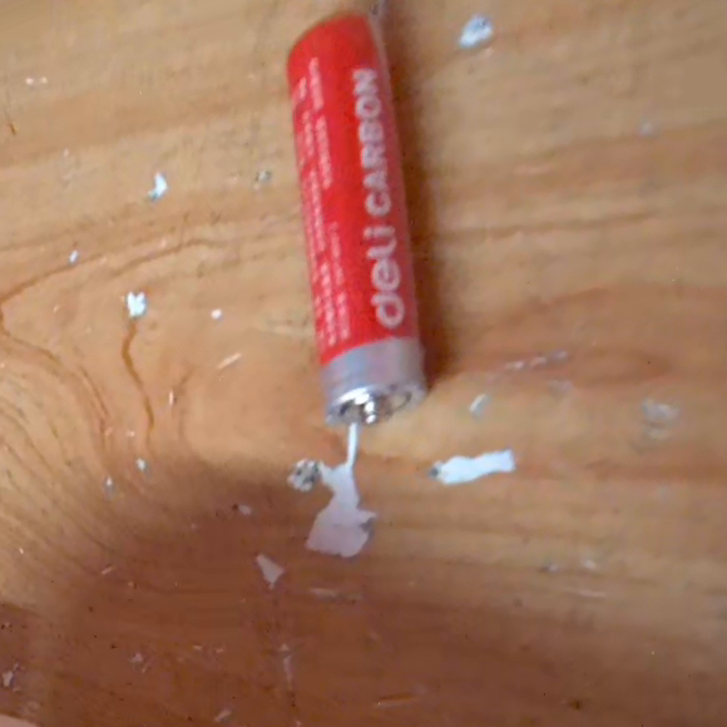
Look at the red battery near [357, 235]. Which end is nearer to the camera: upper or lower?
lower
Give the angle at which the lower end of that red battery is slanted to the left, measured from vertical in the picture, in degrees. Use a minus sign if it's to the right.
-6
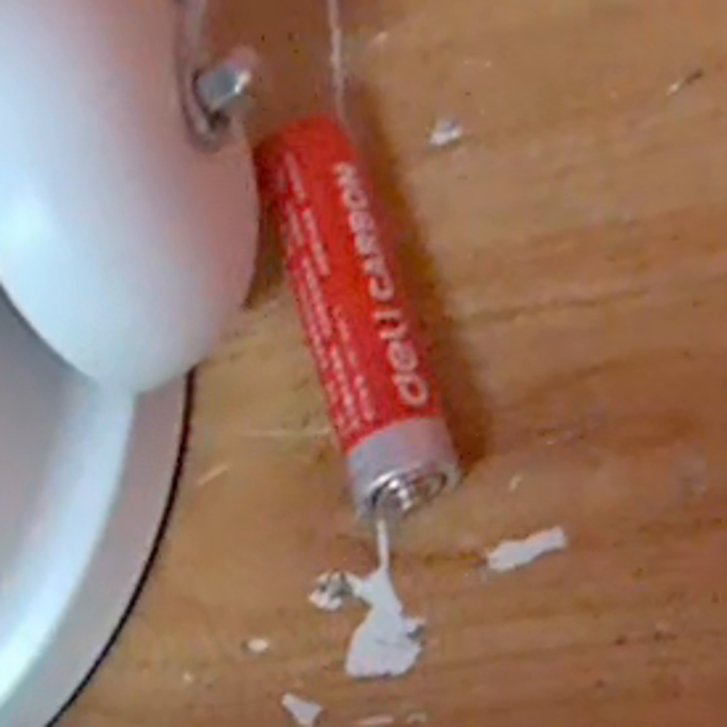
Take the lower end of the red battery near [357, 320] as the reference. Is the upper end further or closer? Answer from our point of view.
further
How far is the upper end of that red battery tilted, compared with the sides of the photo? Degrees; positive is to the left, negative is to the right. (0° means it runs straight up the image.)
18
